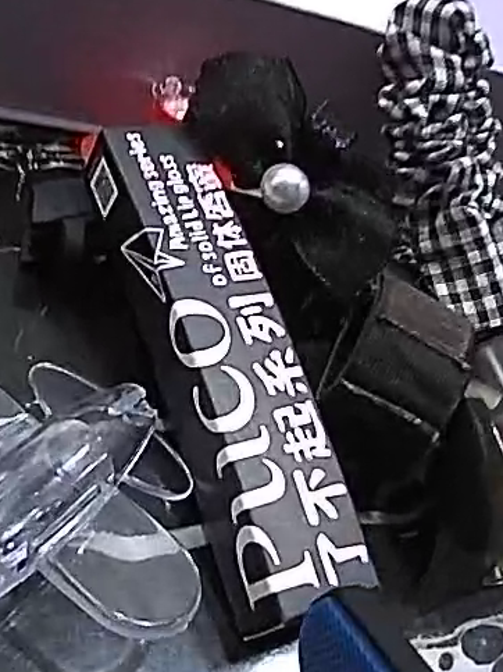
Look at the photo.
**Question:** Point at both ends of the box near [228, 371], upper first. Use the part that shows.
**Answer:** [127, 121] and [312, 626]

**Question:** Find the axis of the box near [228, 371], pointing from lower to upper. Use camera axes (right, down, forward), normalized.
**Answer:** (-0.35, -0.88, 0.33)

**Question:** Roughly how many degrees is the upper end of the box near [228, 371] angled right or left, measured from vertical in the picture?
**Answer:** 20° left

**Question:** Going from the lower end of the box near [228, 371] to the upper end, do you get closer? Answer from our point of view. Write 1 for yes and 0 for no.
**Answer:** 0

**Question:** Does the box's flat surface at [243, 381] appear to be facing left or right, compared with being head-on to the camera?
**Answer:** right

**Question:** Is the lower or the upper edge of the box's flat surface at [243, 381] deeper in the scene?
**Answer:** the upper edge

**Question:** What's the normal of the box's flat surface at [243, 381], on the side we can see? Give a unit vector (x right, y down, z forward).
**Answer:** (0.39, -0.45, -0.81)

